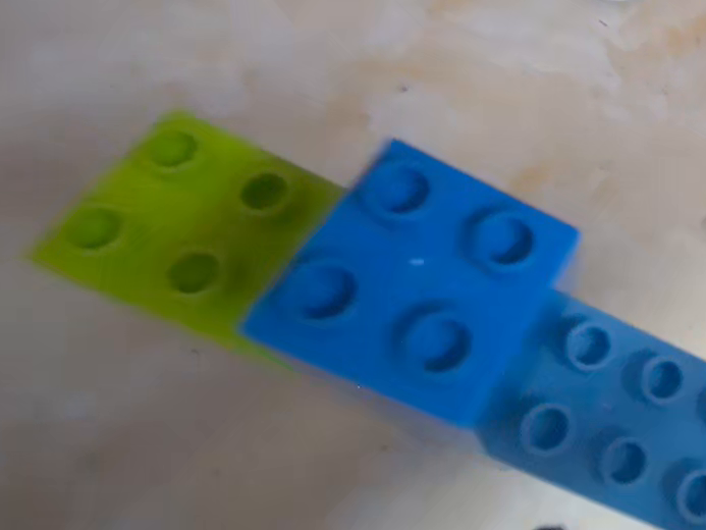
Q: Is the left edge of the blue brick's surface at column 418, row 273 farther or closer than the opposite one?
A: Farther
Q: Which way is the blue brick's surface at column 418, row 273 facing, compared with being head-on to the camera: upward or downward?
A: Up
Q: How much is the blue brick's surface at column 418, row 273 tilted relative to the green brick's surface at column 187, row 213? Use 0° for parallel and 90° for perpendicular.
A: 4 deg
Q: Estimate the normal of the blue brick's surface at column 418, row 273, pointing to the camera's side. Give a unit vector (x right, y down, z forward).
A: x=-0.22, y=-0.31, z=-0.93
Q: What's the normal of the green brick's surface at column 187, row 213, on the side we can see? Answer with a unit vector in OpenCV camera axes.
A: x=-0.25, y=-0.24, z=-0.94
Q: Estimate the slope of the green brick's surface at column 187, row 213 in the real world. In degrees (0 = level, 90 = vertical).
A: 3 deg
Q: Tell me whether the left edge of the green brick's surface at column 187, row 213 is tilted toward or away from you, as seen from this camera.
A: Away
